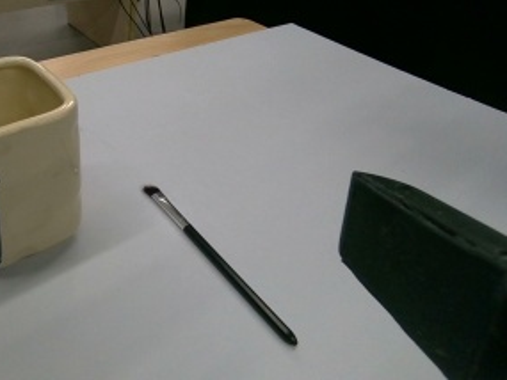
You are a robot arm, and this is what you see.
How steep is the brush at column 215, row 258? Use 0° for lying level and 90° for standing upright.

1 degree

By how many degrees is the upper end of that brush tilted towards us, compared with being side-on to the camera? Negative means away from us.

-23

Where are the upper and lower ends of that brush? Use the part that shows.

column 146, row 184 and column 296, row 345

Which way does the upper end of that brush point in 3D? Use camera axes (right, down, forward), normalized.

[-0.69, -0.59, 0.42]

